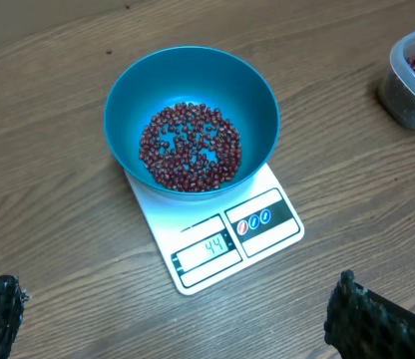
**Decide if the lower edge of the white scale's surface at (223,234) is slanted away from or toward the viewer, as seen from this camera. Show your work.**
Normal (right, down, forward): x=0.10, y=-0.31, z=-0.95
Result: toward

